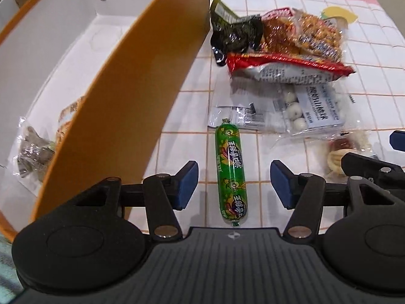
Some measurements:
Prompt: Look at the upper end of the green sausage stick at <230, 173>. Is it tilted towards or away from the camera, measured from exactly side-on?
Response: Away from the camera

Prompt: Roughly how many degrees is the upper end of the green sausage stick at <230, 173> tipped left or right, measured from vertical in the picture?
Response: 5 degrees left

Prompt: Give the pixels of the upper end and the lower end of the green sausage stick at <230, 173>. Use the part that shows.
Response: <226, 119> and <235, 226>

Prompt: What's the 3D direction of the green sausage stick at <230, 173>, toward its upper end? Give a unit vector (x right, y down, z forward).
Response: (-0.03, -0.95, 0.32)

